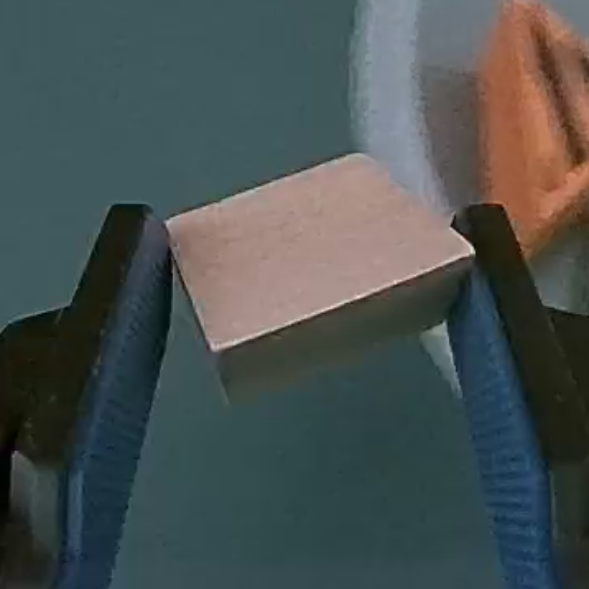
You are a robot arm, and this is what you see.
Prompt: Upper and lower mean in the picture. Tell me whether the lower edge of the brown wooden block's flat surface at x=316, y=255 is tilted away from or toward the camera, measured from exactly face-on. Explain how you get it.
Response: Normal (right, down, forward): x=-0.24, y=-0.76, z=-0.61
Result: Toward.

